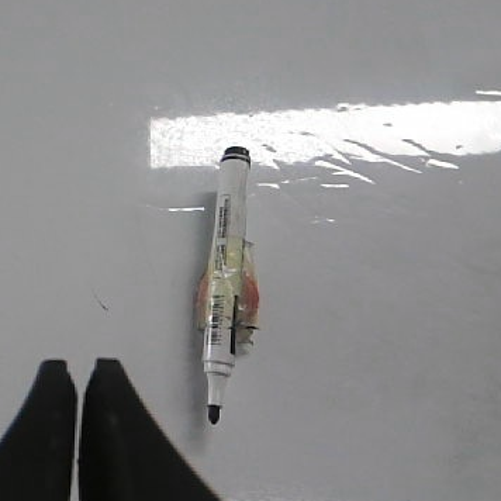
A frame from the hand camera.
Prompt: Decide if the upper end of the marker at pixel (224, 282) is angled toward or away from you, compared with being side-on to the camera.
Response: away

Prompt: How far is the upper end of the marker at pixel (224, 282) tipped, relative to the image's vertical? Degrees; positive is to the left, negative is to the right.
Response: -5

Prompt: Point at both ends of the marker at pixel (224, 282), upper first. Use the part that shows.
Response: (236, 146) and (212, 422)

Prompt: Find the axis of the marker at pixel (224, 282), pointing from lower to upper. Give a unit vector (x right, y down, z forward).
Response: x=0.07, y=-0.94, z=0.34

